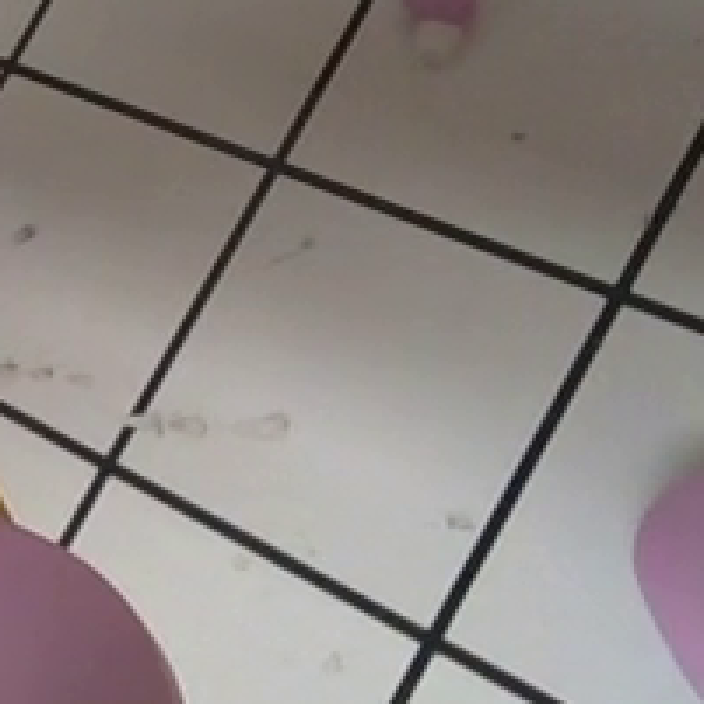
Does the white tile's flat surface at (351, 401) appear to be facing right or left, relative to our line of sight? Left
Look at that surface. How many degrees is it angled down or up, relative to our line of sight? 16° up
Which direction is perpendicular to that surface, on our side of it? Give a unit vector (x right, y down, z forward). [-0.18, -0.30, -0.94]
